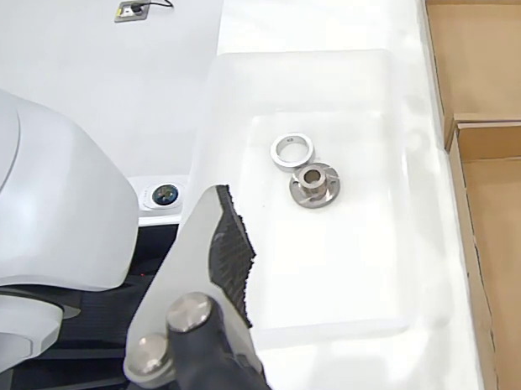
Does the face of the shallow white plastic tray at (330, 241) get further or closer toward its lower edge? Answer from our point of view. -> closer
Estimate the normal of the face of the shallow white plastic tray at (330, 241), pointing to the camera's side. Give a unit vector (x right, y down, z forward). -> [-0.25, -0.45, -0.86]
